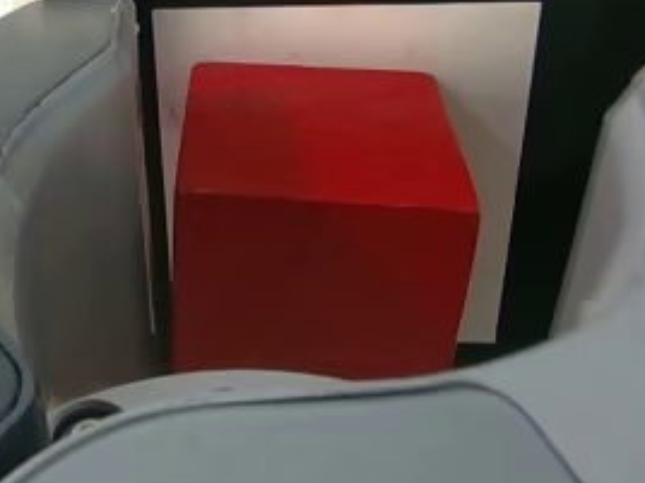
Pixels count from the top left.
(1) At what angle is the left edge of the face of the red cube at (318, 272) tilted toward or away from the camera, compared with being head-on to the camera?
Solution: Toward by 3°
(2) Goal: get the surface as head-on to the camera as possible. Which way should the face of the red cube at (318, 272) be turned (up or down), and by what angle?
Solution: Turn it up by 37°
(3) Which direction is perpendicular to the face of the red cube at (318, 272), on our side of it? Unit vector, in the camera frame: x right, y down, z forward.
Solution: x=0.05, y=0.57, z=-0.82
